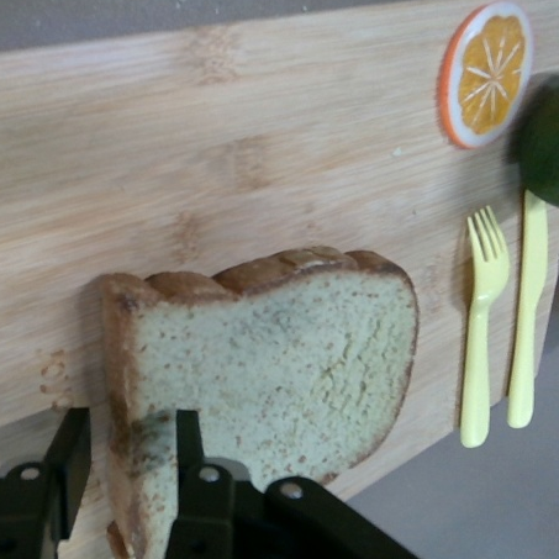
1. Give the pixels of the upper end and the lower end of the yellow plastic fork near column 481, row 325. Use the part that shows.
column 492, row 206 and column 469, row 447
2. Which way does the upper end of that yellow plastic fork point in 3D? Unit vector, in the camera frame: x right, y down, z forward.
[-0.12, -0.84, -0.53]
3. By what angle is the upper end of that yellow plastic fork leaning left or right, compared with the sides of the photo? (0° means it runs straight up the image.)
Right by 5°
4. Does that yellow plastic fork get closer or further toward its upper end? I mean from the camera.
Closer
